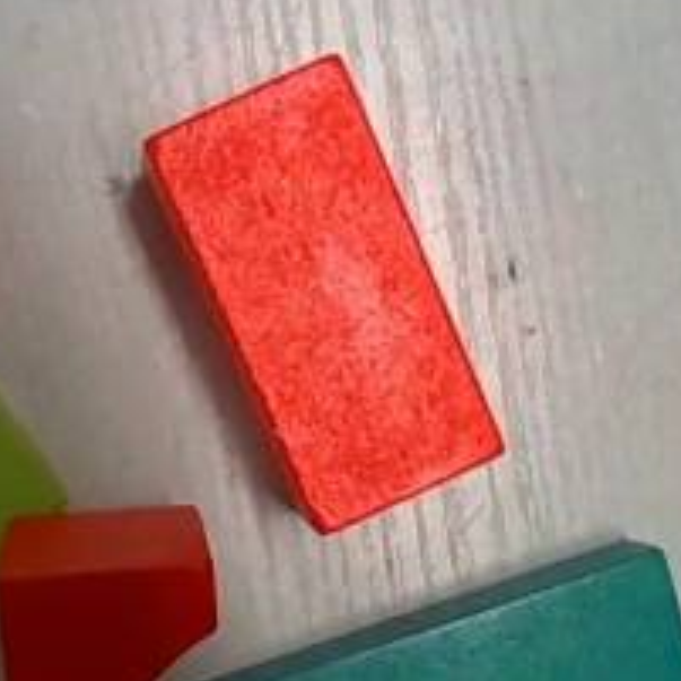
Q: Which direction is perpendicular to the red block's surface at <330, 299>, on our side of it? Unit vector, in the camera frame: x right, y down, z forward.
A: (0.14, -0.03, -0.99)
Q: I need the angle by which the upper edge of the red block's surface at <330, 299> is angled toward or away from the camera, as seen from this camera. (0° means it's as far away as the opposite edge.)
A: away from the camera by 3°
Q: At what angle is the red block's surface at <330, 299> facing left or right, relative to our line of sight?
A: right by 8°
